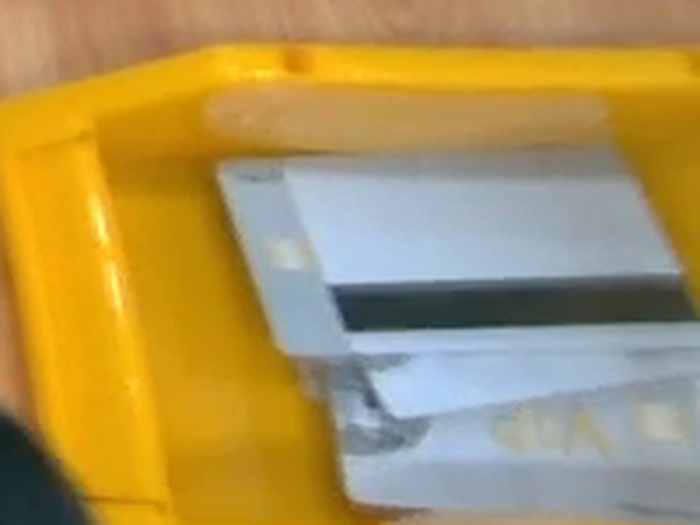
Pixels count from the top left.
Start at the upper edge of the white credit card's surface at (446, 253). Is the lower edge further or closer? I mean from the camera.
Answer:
closer
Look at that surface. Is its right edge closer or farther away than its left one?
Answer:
farther away
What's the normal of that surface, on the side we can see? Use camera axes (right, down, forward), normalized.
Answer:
(0.46, -0.32, -0.83)
